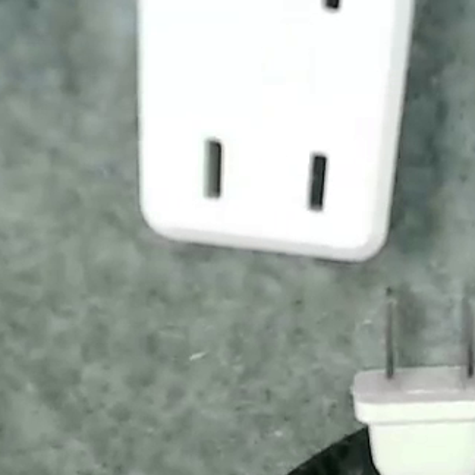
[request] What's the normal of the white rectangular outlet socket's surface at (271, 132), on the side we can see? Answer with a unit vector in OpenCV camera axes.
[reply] (-0.17, 0.21, -0.96)
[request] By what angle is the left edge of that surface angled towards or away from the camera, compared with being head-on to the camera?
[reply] 7 degrees away from the camera.
